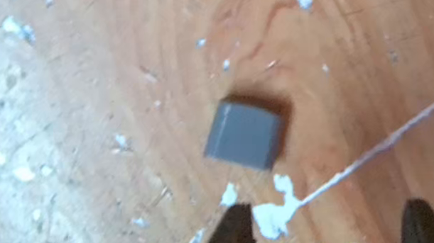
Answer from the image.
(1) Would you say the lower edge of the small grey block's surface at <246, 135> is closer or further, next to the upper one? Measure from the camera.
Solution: Further.
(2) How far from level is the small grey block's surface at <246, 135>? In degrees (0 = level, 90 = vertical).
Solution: 1 degree.
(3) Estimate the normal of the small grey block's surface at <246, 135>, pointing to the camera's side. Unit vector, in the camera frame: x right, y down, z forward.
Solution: x=-0.14, y=0.34, z=-0.93
